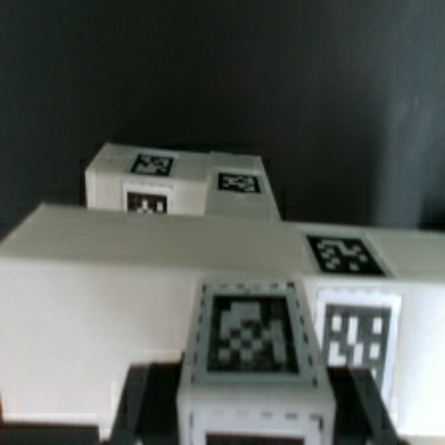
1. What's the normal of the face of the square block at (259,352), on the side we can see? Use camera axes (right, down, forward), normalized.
x=-0.01, y=-0.92, z=-0.39
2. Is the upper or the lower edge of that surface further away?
upper
